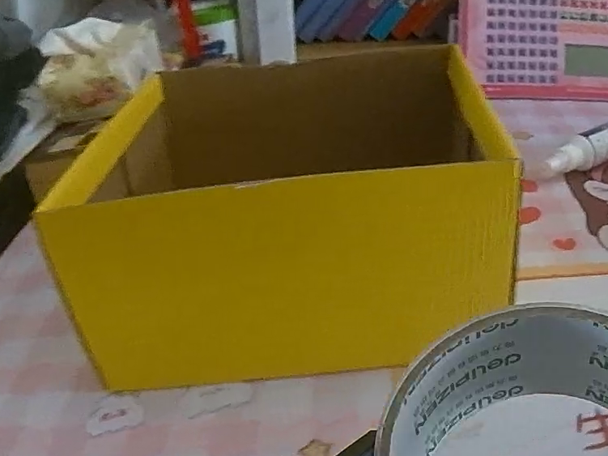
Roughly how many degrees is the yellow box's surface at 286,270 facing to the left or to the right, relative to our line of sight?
8 deg left.
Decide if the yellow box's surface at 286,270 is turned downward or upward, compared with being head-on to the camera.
Down.
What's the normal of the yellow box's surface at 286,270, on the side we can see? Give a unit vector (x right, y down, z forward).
x=-0.09, y=0.53, z=-0.84
